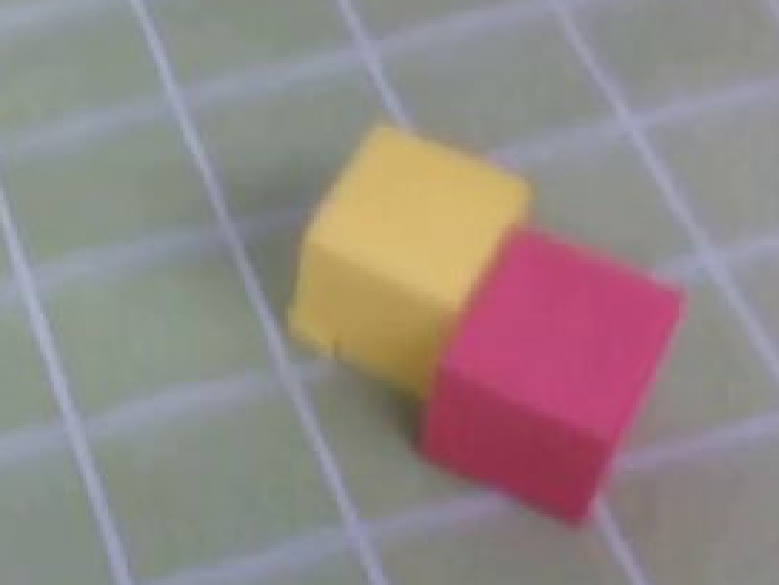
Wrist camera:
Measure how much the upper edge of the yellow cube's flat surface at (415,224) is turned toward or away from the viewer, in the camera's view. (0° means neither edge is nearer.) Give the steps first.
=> Normal (right, down, forward): (0.07, -0.53, -0.85)
Result: 34° away from the viewer
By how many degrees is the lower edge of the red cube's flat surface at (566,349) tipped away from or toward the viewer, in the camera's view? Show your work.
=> Normal (right, down, forward): (0.09, -0.53, -0.84)
Result: 31° toward the viewer
